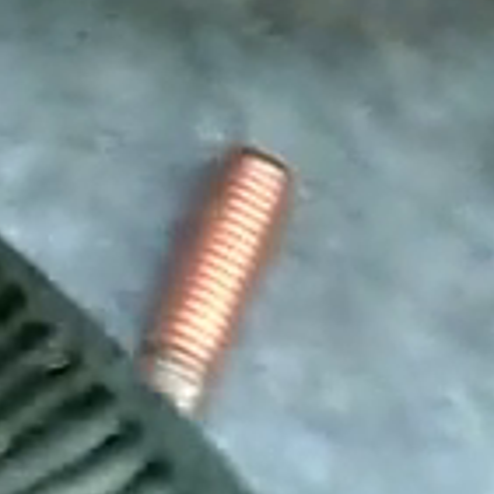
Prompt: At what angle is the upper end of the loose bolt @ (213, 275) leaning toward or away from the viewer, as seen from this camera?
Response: Away from the viewer by 21°.

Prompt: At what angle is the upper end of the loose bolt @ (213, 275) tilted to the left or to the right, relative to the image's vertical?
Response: To the right by 21°.

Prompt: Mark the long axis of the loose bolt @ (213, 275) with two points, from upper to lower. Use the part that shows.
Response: (261, 151) and (163, 402)

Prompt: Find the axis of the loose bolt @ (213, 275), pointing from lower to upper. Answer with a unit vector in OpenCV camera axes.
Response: x=0.35, y=-0.86, z=0.37

